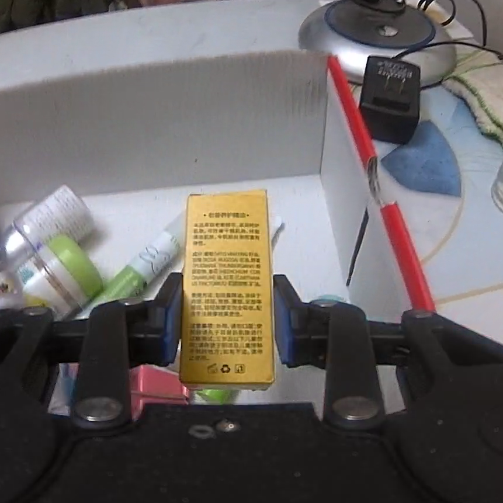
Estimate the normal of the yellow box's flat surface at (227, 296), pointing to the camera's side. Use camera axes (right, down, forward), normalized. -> [0.04, -0.43, -0.90]
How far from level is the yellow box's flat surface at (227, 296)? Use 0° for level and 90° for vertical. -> 8°
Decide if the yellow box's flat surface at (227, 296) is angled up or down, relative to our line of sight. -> up
